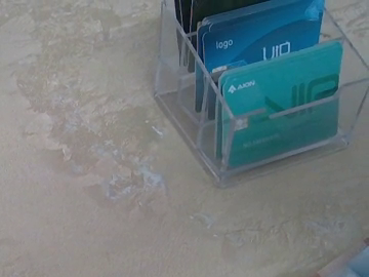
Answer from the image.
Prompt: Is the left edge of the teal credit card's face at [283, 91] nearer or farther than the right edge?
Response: nearer

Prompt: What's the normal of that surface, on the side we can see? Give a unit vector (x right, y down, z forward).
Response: [0.54, 0.09, -0.84]

